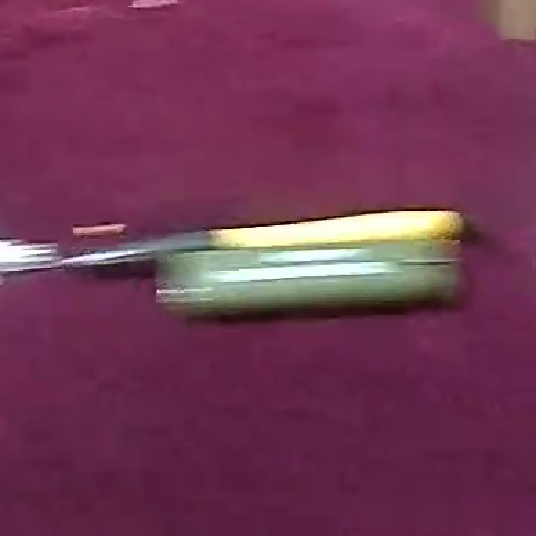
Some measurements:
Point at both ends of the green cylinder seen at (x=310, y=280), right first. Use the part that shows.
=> (x=461, y=273) and (x=158, y=290)
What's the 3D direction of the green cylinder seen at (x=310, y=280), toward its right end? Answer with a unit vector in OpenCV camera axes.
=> [1.00, -0.09, 0.02]
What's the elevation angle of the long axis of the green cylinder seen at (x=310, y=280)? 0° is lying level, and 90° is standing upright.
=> 1°
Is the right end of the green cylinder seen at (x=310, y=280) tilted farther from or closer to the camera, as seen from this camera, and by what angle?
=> farther by 4°
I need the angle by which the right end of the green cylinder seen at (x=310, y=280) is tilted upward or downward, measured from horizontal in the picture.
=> up by 3°
